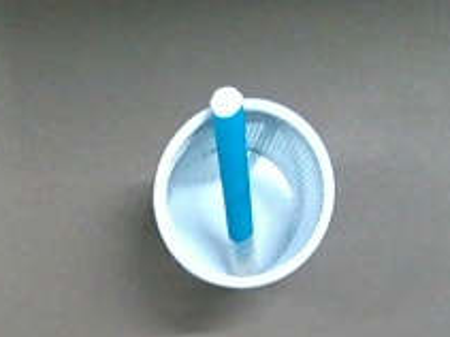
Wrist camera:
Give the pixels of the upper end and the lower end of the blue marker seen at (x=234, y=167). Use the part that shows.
(x=225, y=87) and (x=241, y=242)
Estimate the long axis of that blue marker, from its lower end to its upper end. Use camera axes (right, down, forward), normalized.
[-0.10, -0.68, -0.73]
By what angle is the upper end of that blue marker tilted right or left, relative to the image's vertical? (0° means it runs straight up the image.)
left by 6 degrees
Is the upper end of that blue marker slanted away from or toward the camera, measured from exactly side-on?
toward the camera
